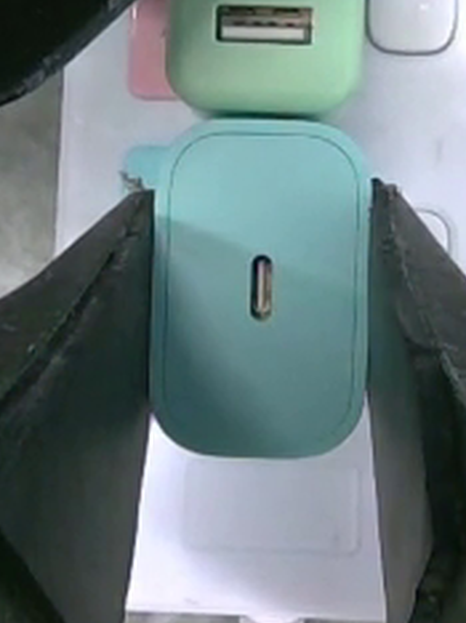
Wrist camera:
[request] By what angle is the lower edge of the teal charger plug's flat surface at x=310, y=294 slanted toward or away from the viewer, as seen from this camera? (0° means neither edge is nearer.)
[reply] 8° away
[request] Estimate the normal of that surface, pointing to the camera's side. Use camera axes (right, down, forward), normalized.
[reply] (0.02, 0.15, -0.99)
